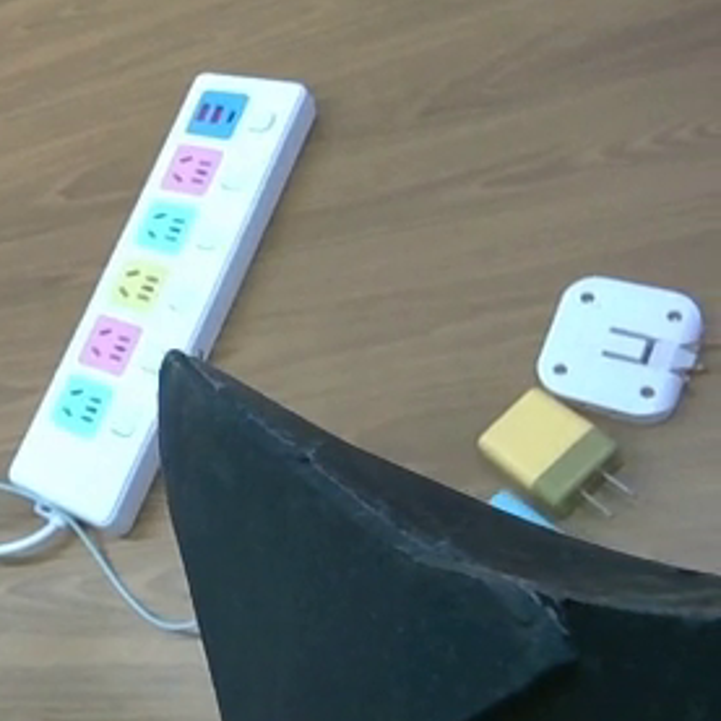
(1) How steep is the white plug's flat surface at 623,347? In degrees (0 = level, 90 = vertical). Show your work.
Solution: Normal (right, down, forward): (-0.21, -0.35, -0.91)
Up: (-0.22, -0.35, -0.91)
Result: 0°
